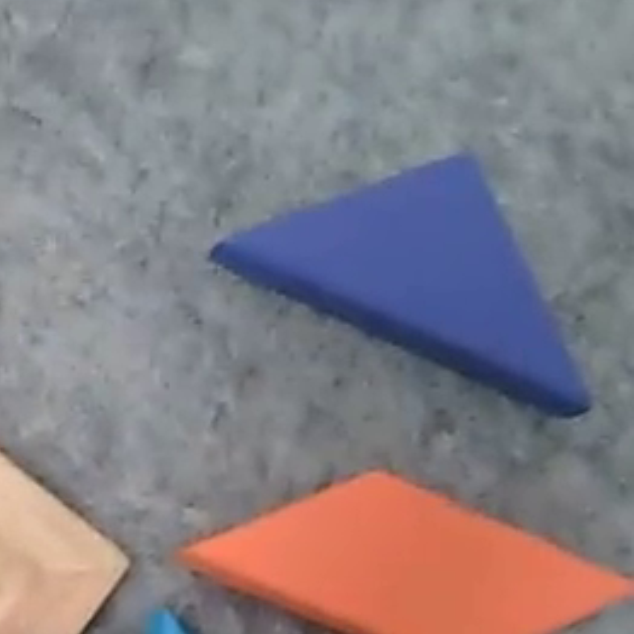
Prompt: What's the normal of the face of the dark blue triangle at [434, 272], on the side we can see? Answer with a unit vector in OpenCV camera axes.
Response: x=0.42, y=-0.31, z=-0.85

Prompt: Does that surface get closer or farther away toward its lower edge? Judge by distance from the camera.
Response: Closer

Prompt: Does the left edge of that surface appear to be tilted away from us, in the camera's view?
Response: Nope

